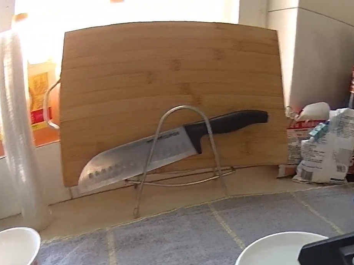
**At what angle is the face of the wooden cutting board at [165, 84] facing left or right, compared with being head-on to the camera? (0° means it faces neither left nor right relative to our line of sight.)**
7 deg right

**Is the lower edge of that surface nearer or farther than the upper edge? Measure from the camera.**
Nearer

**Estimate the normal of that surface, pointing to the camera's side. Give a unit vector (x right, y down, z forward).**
(0.16, -0.16, -0.97)

